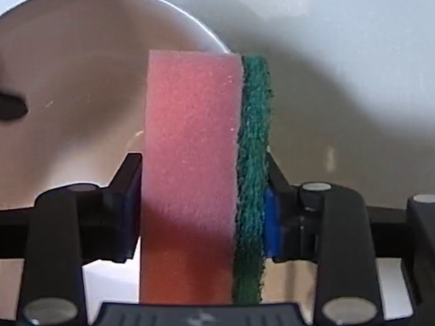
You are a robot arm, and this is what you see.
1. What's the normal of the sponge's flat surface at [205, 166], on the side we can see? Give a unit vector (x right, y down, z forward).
x=0.00, y=0.00, z=-1.00
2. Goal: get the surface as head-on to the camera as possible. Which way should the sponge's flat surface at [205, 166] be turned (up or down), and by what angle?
0 degrees
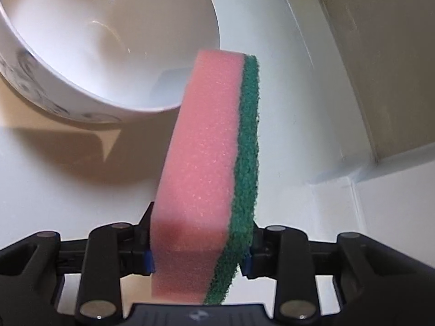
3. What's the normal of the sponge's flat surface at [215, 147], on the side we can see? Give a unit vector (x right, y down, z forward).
x=0.10, y=-0.63, z=-0.77
